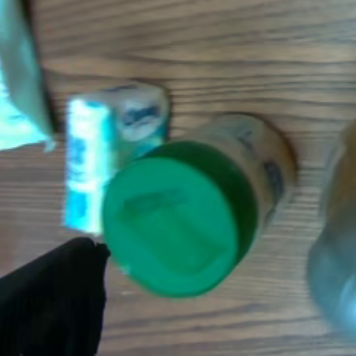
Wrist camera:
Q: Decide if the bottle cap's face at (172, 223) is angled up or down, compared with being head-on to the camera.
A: Down.
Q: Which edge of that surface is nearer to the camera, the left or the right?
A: Right.
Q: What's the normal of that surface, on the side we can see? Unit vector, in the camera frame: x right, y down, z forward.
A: [-0.49, 0.33, -0.80]
